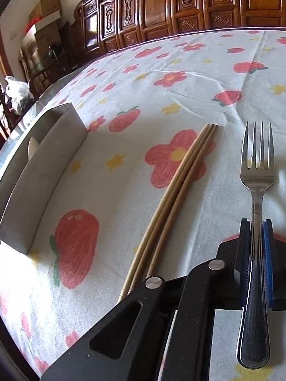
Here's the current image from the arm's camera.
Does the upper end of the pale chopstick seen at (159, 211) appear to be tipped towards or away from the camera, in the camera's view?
Away from the camera.
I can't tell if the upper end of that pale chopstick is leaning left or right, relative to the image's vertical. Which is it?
Right.
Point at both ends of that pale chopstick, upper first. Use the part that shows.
(209, 123) and (121, 302)
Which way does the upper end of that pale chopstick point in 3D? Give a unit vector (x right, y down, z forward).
x=0.50, y=-0.82, z=0.28
